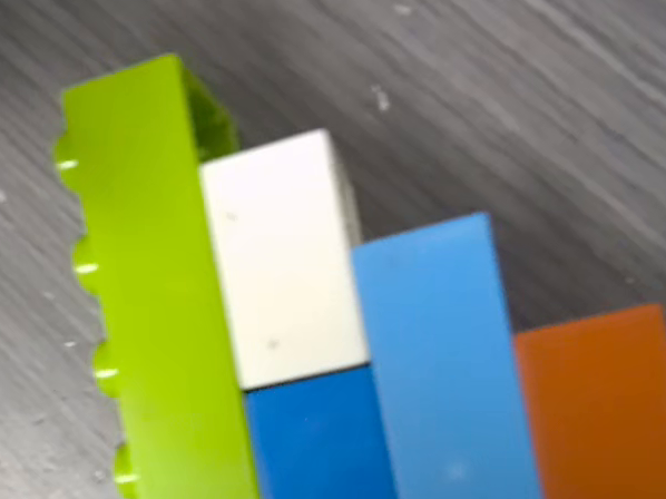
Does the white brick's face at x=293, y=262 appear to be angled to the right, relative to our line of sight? no
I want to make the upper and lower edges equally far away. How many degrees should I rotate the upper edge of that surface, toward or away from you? turn it toward me by 7°
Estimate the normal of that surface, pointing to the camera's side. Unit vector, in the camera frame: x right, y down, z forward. (-0.15, -0.13, -0.98)
